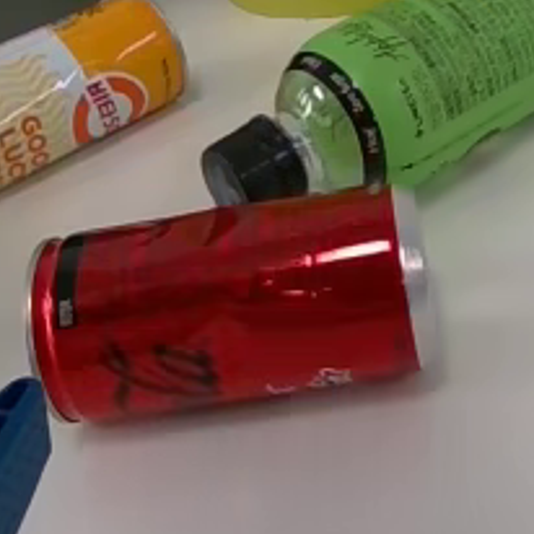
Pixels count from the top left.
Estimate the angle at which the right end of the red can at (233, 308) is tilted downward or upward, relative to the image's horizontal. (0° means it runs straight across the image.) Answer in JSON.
{"direction": "up", "degrees": 7}
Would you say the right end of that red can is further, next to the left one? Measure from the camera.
No
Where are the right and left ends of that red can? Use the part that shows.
(428, 283) and (27, 333)
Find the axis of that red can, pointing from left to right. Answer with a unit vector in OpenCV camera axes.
x=0.99, y=-0.12, z=-0.12
